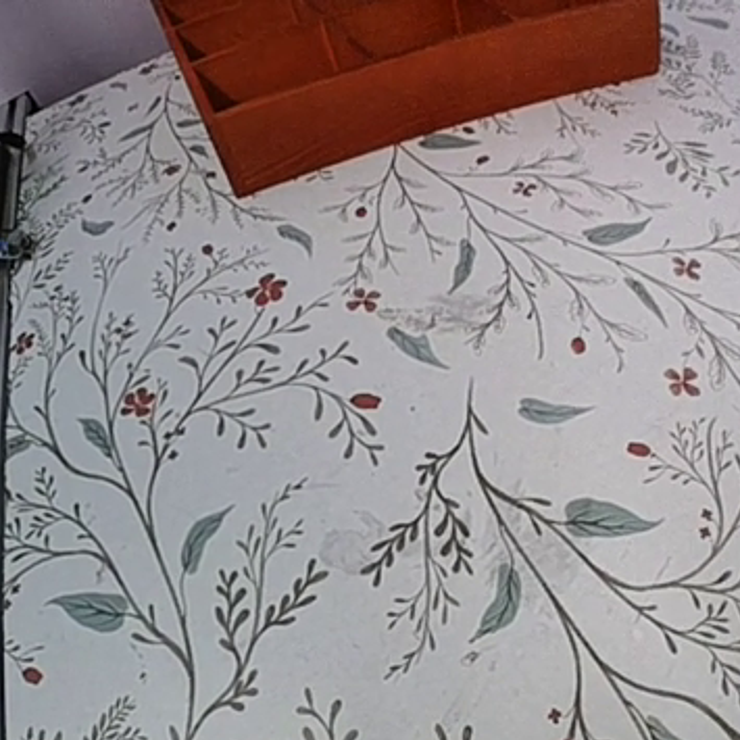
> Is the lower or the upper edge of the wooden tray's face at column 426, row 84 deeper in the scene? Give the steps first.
Normal (right, down, forward): x=0.30, y=0.70, z=-0.65
Result: lower
